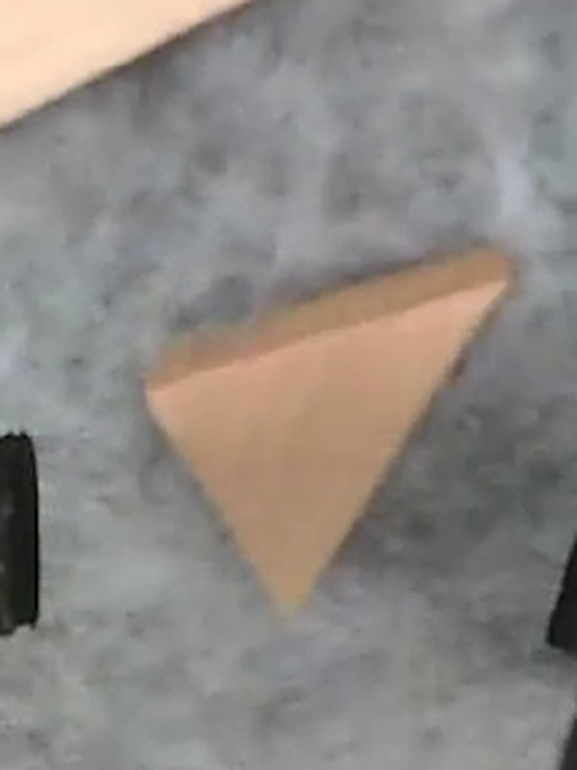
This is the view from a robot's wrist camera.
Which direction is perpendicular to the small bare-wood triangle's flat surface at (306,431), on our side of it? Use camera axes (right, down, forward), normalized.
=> x=-0.03, y=0.58, z=-0.81
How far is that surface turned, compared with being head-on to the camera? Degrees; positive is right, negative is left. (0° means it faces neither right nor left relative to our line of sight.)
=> -1
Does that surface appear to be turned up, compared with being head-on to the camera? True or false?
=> false
